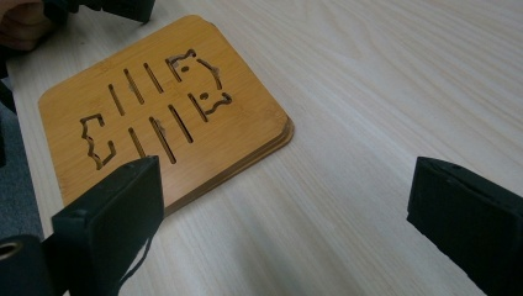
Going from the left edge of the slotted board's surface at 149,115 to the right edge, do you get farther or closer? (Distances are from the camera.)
closer

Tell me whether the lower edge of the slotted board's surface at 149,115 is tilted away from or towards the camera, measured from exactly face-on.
towards

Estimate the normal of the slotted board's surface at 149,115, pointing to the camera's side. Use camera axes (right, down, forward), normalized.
(-0.14, -0.45, -0.88)

